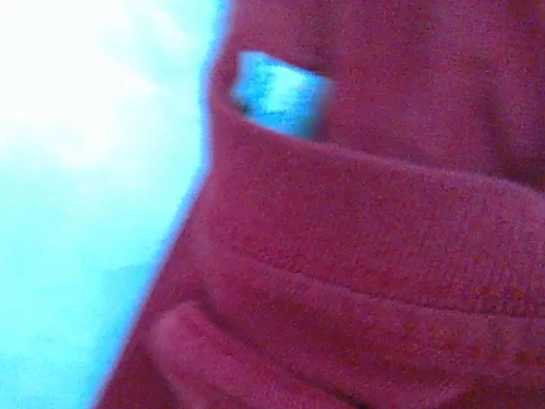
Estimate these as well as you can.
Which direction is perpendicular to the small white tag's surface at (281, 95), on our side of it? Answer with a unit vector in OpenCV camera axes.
(0.18, -0.38, -0.91)

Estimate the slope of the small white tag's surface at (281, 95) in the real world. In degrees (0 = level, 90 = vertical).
5 degrees

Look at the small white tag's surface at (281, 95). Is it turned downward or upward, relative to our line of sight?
Up

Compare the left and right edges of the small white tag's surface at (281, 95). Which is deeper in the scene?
Right

